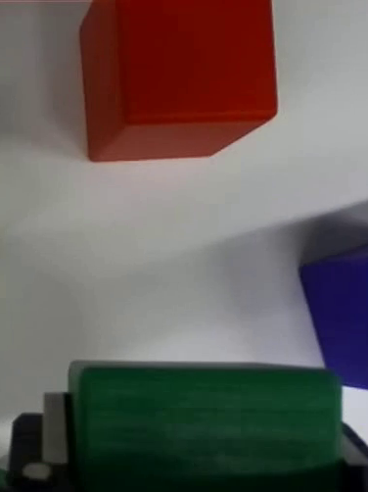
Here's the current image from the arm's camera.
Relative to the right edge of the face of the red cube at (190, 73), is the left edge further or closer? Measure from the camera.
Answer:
closer
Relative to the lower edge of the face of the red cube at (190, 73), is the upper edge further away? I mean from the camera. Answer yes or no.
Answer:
yes
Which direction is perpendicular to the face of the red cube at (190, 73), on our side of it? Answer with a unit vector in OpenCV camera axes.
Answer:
(0.37, -0.09, -0.92)
